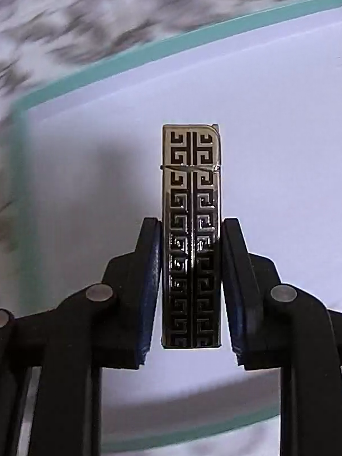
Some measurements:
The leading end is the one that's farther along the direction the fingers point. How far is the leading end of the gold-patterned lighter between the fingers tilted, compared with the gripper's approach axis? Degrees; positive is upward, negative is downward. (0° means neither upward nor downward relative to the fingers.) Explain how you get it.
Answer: Ends: upper (190, 124); lower (192, 348)
Axis, lower to upper (right, down, forward): x=0.00, y=-1.00, z=-0.02
Fingers: x=0.04, y=-0.50, z=0.87
Result: 61
